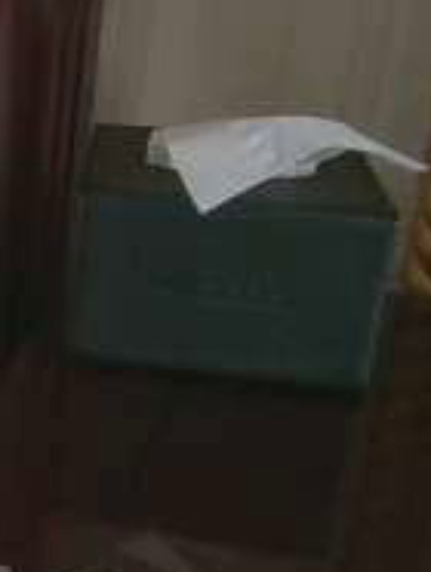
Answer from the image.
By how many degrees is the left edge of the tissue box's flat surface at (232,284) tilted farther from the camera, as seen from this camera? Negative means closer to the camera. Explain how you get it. Normal (right, down, forward): [0.07, 0.39, -0.92]
Result: -5
